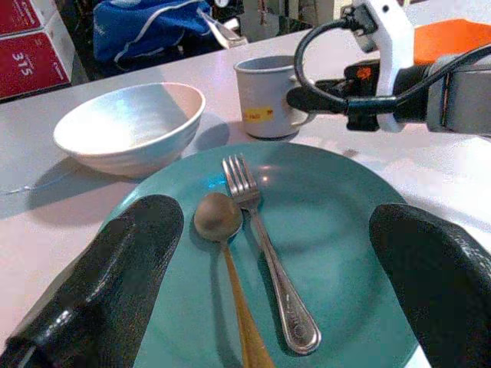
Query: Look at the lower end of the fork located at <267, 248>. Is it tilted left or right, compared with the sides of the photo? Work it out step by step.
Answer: Ends: lower <310, 353>; upper <230, 156>
Result: right
